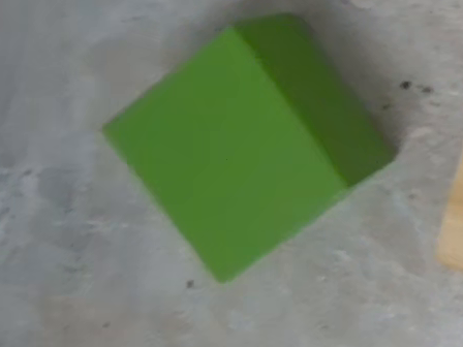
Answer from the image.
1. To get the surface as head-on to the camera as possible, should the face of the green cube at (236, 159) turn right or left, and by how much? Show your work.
Normal (right, down, forward): (-0.59, 0.30, -0.75)
Result: Turn it right by 38°.
